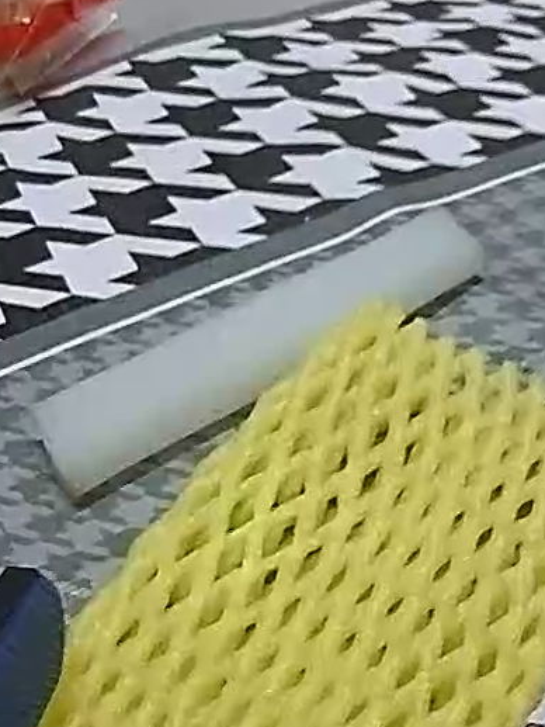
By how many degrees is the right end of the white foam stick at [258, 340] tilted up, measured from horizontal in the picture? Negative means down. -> 30
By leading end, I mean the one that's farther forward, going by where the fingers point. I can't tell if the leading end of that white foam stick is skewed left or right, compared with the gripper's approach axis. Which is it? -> right
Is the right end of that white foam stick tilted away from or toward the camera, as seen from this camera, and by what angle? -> away from the camera by 22 degrees
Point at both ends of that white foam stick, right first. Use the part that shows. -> [467, 222] and [50, 459]
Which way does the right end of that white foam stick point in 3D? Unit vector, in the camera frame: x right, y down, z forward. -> [0.81, -0.47, 0.35]
